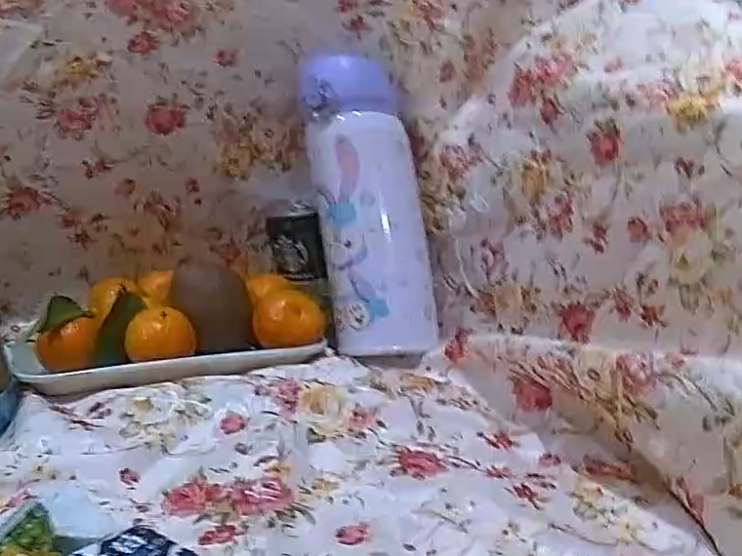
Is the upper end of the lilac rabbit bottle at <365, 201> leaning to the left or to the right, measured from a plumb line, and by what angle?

to the left by 7 deg

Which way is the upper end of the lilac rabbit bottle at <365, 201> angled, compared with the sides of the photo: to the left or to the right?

to the left

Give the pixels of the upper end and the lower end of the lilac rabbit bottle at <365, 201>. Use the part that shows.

<335, 52> and <386, 354>

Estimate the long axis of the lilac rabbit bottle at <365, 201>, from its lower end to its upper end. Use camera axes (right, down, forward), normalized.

[-0.09, -0.99, 0.07]

